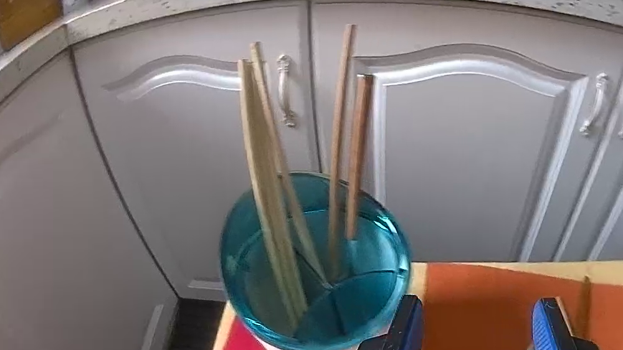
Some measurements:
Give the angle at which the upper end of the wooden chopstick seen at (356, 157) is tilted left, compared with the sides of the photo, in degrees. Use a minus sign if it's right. -6
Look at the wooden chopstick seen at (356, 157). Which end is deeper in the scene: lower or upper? The lower end.
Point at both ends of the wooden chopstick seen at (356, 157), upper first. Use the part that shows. (367, 74) and (350, 240)
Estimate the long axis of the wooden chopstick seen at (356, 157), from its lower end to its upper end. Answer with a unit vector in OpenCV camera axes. (0.04, -0.95, -0.32)
